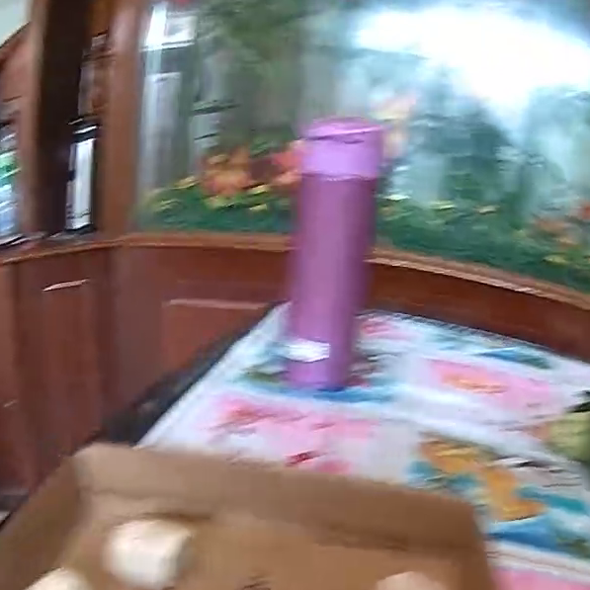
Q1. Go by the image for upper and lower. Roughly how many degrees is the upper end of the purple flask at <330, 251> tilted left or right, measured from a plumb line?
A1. 1° left

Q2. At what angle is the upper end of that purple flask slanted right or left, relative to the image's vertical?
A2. 7° right

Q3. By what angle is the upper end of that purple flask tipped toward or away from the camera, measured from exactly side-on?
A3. 9° toward

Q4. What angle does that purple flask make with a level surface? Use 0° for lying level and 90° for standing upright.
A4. 89°

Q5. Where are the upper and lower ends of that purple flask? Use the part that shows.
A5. <346, 117> and <315, 389>

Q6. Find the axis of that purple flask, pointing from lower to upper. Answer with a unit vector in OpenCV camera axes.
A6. x=0.08, y=-0.97, z=-0.23

